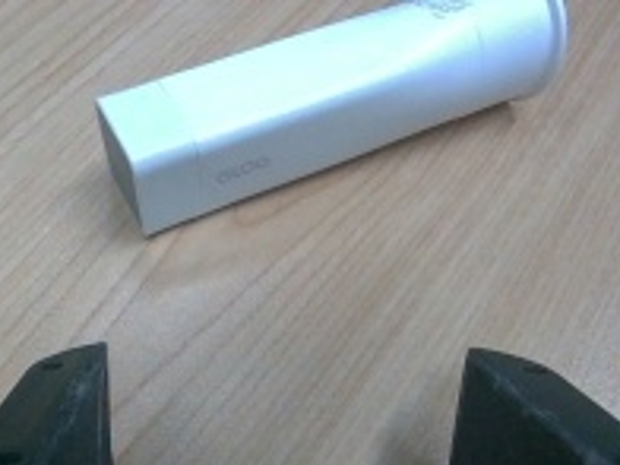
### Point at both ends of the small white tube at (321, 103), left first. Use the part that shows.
(110, 166) and (564, 33)

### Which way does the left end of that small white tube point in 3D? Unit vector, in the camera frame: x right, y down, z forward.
x=-0.89, y=0.28, z=-0.36

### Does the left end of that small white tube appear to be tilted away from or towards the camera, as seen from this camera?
towards

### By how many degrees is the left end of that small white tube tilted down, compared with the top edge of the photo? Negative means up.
16

